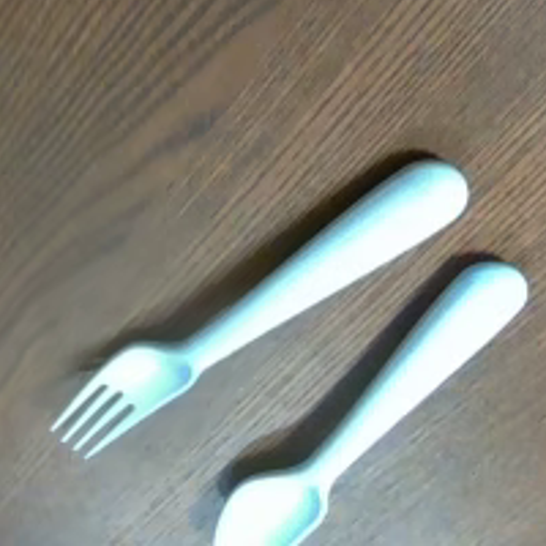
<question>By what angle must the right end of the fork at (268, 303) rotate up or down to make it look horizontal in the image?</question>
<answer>Turn it down by 33 degrees.</answer>
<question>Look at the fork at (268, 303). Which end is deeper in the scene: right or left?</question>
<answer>The left end.</answer>
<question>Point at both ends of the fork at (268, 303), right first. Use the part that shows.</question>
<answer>(463, 176) and (58, 439)</answer>
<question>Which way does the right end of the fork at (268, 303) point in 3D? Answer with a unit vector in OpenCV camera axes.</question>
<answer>[0.73, -0.47, -0.49]</answer>
